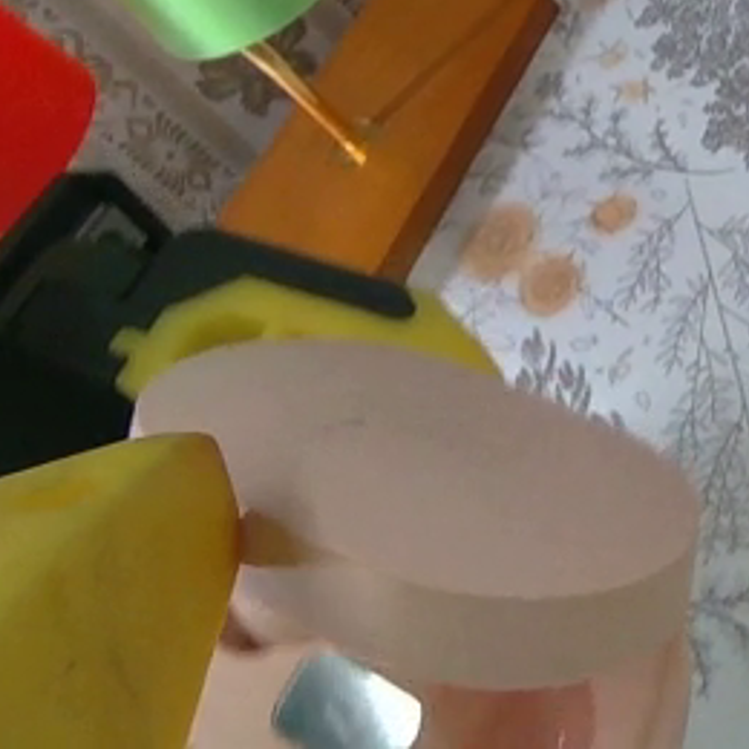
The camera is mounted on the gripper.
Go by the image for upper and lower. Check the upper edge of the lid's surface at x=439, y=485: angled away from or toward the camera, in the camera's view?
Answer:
away
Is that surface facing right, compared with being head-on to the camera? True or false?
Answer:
true
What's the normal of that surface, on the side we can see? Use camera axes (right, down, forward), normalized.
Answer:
[0.23, -0.86, -0.45]
